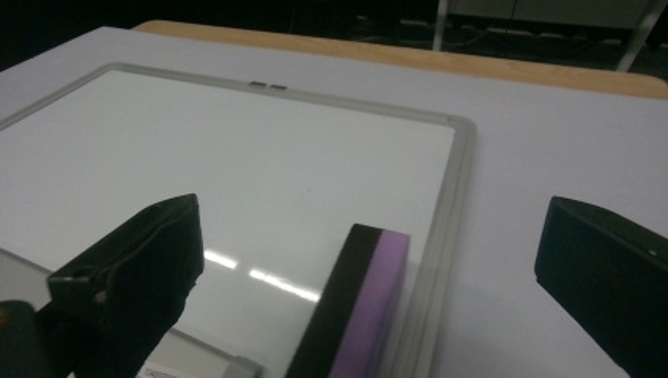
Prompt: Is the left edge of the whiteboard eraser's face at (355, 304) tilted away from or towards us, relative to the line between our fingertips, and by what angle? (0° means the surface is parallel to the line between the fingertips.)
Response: Away by 3°.

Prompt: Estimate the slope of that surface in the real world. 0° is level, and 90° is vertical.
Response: 0°.

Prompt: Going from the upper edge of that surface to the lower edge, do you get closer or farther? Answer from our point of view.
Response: Closer.

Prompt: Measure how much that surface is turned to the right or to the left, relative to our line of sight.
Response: 0°.

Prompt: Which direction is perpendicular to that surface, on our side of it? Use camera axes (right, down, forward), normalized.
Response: (-0.05, -0.71, -0.70)

